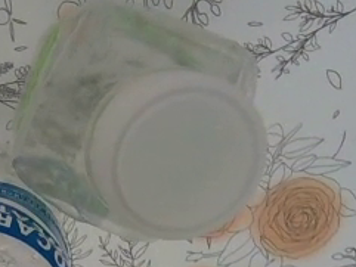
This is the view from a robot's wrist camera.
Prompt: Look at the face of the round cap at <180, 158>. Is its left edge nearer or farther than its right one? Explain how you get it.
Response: Normal (right, down, forward): [0.22, 0.16, -0.96]
Result: Nearer.

